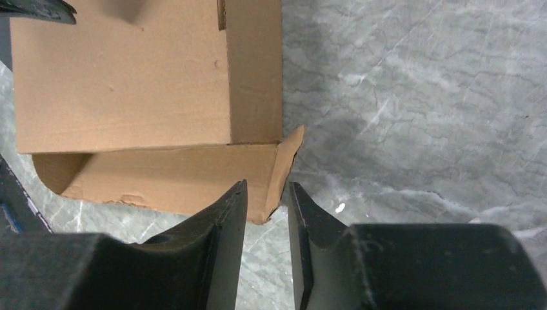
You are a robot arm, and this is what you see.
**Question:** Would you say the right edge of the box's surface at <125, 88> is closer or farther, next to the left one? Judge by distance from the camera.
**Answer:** closer

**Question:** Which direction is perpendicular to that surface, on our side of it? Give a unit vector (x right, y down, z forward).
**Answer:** x=-0.49, y=0.05, z=-0.87

